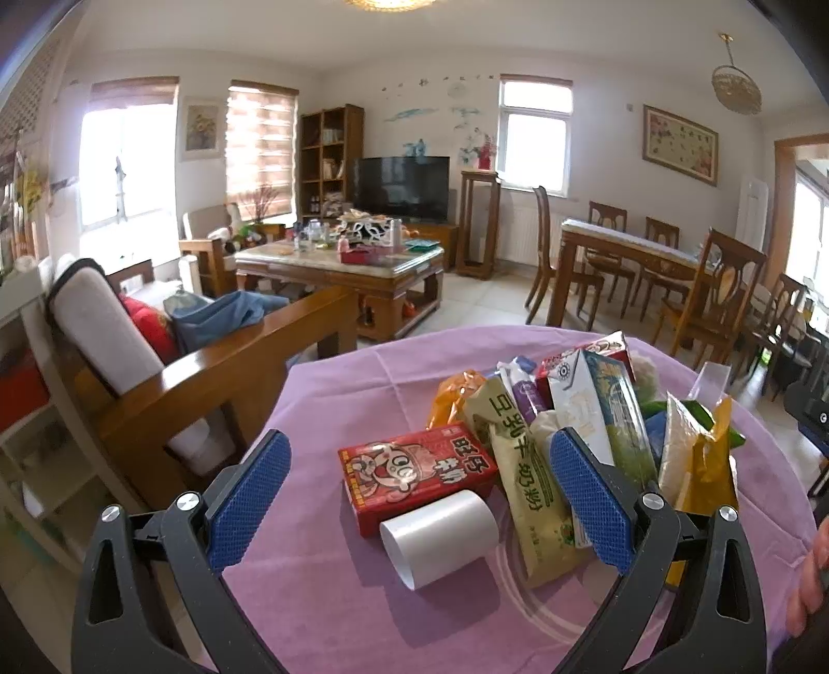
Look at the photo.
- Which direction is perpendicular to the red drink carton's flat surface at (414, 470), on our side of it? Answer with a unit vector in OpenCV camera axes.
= [0.01, -0.90, -0.44]
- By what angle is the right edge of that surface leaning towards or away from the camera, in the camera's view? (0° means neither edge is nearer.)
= 1 degree away from the camera
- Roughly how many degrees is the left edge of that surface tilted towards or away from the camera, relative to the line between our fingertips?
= 0 degrees
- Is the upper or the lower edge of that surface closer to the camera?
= The lower edge
